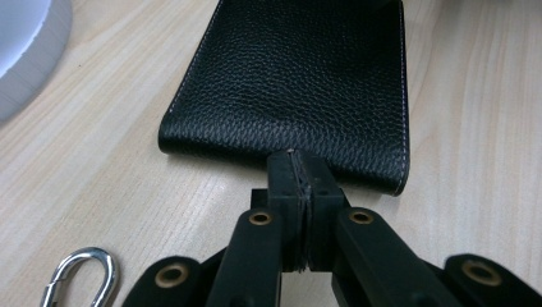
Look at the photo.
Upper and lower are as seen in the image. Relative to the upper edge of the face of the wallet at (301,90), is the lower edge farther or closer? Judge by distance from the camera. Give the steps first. Normal (right, down, forward): [-0.03, -0.43, -0.90]
Result: closer
